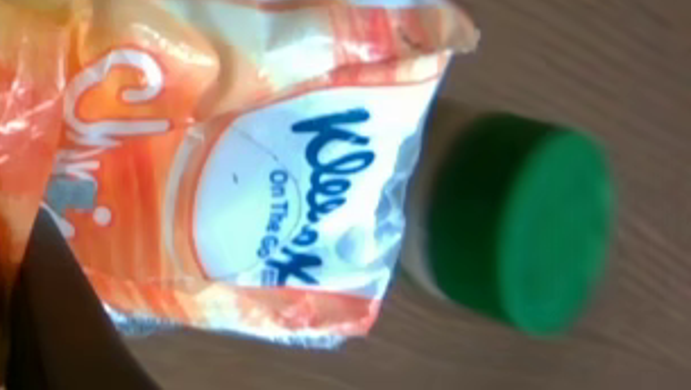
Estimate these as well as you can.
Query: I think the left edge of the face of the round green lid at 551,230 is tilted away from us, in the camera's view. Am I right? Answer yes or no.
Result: no
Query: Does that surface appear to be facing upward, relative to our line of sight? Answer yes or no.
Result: no
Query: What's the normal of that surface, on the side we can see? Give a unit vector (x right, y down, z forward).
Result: (0.79, 0.27, -0.55)
